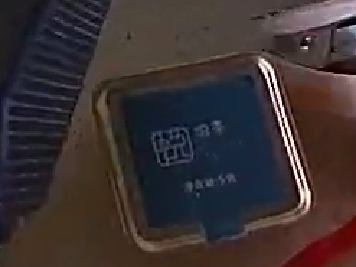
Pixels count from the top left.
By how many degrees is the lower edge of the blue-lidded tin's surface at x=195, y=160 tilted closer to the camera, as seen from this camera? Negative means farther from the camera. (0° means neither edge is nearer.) 5
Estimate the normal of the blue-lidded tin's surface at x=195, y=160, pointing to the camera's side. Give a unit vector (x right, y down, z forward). x=-0.03, y=-0.12, z=-0.99
